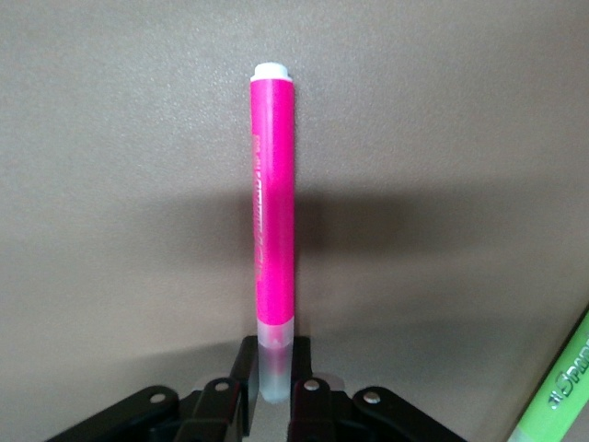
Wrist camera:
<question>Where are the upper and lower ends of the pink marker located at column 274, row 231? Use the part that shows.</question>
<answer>column 271, row 63 and column 276, row 402</answer>
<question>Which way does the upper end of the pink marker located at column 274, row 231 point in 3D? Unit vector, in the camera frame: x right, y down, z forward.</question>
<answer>x=0.00, y=-0.97, z=-0.25</answer>
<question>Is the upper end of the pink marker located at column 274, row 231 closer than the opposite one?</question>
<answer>yes</answer>
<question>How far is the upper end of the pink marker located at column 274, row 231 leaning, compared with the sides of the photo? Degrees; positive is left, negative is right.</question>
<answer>1</answer>
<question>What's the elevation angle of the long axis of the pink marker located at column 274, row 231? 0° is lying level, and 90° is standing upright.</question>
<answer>3 degrees</answer>
